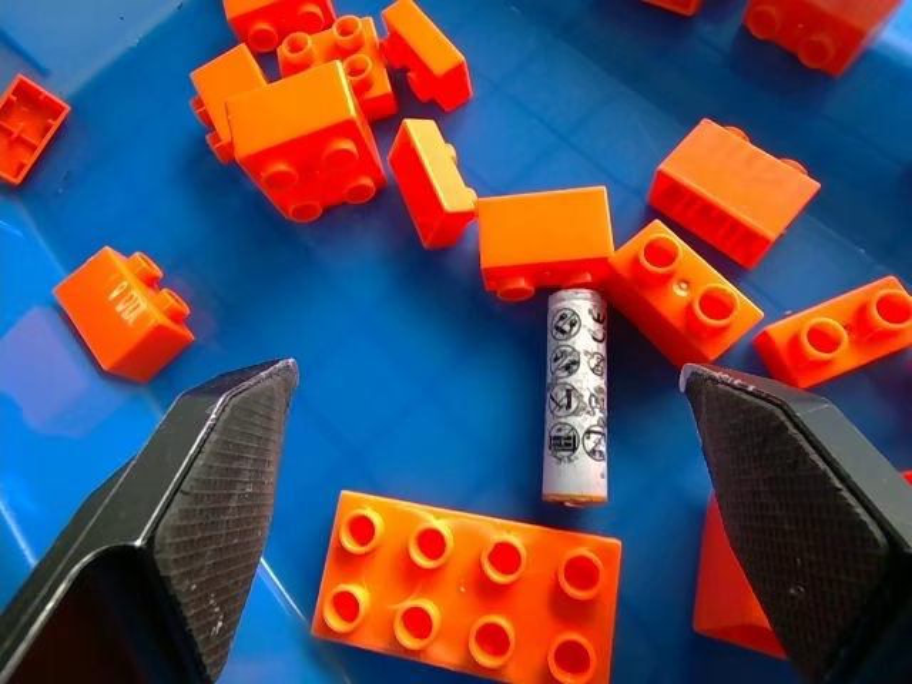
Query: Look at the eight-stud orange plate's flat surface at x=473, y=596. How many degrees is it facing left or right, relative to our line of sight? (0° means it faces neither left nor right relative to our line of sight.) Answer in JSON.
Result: {"direction": "left", "degrees": 8}
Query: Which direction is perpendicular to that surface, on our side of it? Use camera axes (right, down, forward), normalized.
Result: [-0.16, -0.29, -0.94]
